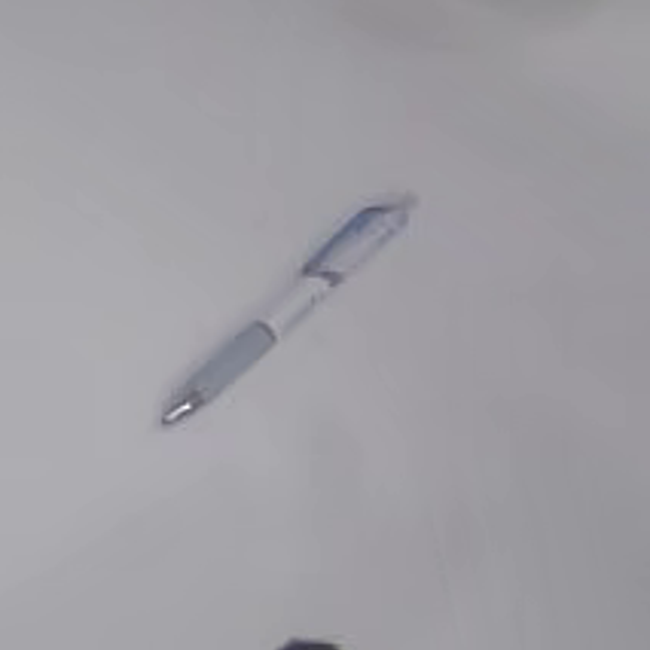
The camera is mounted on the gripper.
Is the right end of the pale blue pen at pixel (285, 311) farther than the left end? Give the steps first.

Ends: right (410, 193); left (165, 425)
Axis, left to right (right, down, forward): (0.58, -0.58, 0.57)
Result: yes

